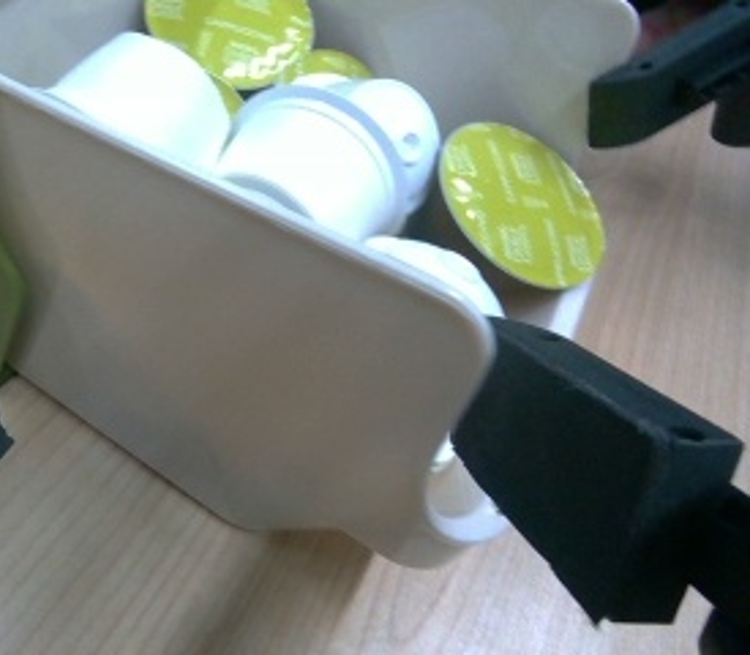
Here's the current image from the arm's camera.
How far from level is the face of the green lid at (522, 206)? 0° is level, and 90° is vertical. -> 24 degrees
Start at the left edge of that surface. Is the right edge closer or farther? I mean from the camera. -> farther
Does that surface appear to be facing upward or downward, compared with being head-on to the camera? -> up
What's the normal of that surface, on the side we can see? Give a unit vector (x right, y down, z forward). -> x=0.56, y=-0.36, z=-0.74
